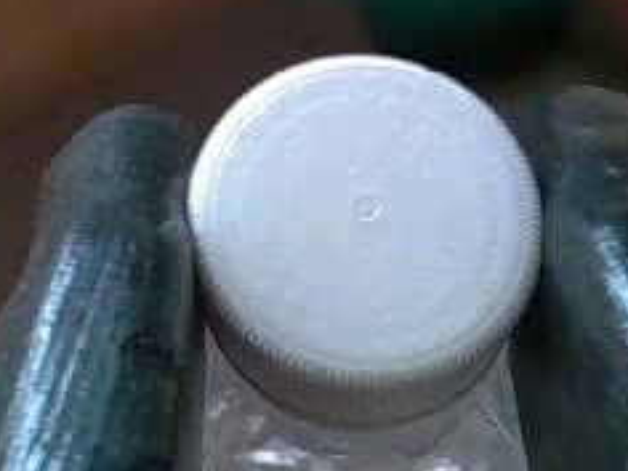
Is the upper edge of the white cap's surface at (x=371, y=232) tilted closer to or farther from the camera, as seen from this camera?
farther
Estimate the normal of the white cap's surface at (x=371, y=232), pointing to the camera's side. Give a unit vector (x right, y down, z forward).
x=-0.03, y=-0.37, z=-0.93
